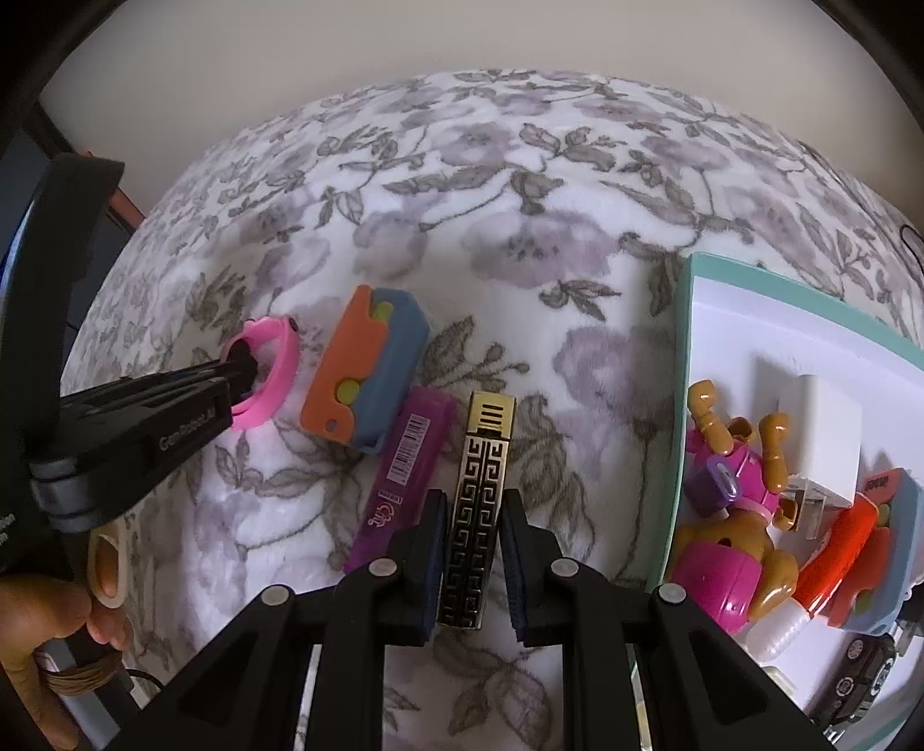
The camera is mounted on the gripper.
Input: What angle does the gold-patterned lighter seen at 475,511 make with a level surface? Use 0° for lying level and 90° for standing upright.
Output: 3 degrees
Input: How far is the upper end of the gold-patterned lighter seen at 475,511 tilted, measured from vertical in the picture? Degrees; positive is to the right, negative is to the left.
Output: 9
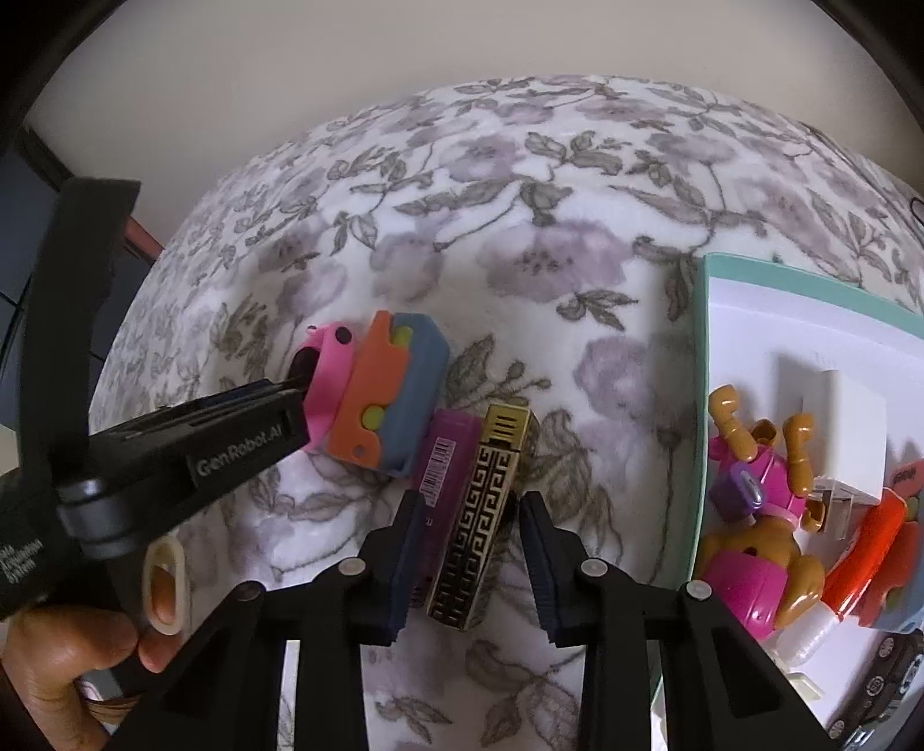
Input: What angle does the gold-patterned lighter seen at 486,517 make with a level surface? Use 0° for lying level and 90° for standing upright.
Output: 1 degree
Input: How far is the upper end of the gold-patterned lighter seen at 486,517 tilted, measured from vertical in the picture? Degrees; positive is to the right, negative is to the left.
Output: 17
